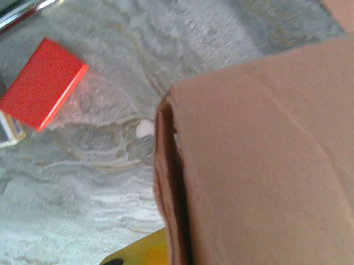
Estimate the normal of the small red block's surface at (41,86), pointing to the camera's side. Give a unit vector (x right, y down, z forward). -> x=0.24, y=0.25, z=-0.94
